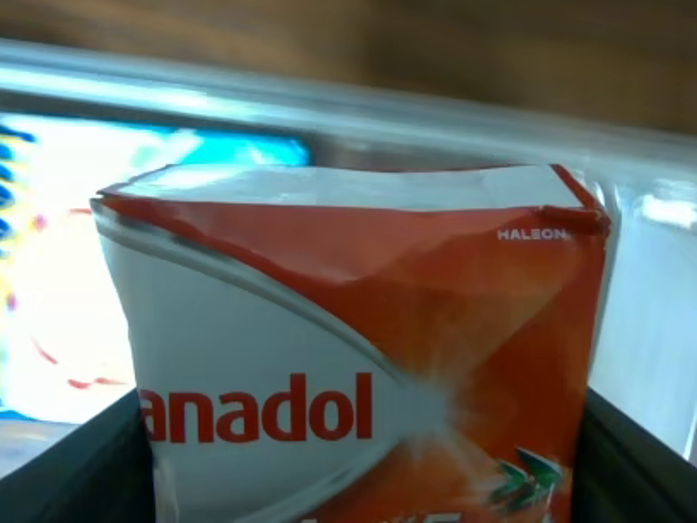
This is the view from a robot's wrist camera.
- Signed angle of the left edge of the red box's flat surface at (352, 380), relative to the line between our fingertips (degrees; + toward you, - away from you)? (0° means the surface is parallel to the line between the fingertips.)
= 4
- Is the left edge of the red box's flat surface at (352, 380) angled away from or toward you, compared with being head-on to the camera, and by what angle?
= toward me by 2 deg
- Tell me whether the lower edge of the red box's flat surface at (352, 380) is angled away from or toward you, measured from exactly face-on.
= away from me
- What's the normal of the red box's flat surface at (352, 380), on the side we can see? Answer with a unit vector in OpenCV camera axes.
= x=0.03, y=0.20, z=-0.98
